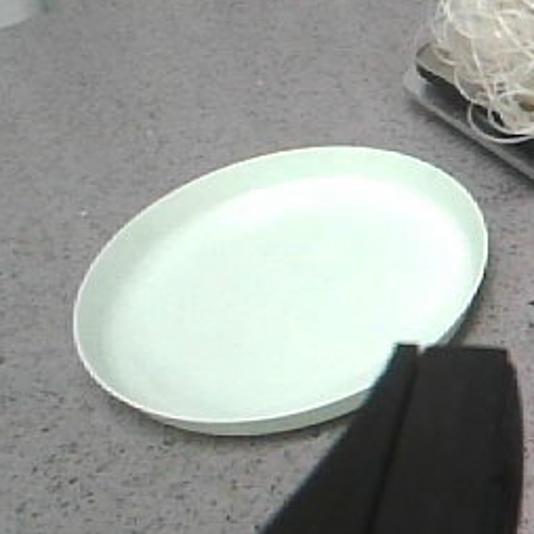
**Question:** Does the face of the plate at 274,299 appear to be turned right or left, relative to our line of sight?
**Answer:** left

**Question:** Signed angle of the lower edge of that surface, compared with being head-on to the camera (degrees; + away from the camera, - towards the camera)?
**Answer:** -48

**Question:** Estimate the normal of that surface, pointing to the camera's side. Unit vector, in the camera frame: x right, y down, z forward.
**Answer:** (-0.24, -0.74, -0.63)

